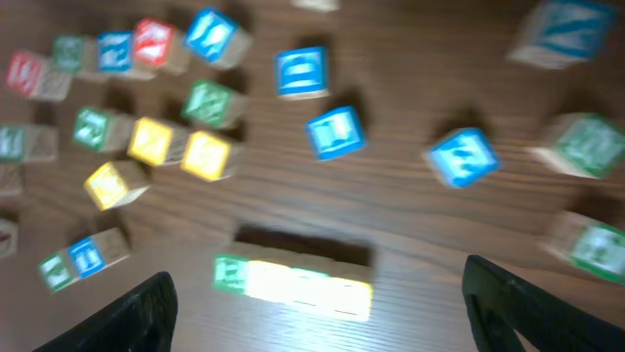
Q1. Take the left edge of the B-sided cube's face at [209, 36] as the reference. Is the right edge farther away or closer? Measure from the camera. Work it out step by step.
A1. Normal (right, down, forward): (-0.20, 0.11, -0.97)
Result: closer

